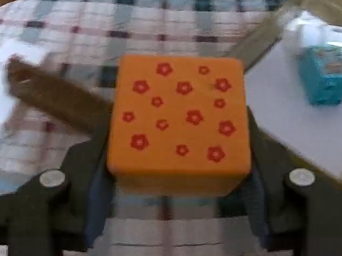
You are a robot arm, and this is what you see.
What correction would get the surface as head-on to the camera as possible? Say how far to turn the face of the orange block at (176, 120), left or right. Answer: turn it left by 2 degrees
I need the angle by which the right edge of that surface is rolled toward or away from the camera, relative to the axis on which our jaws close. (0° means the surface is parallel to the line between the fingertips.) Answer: away from the camera by 1 degree
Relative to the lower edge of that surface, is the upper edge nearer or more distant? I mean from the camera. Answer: more distant
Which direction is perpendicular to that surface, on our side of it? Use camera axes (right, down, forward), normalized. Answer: x=0.01, y=-0.34, z=-0.94
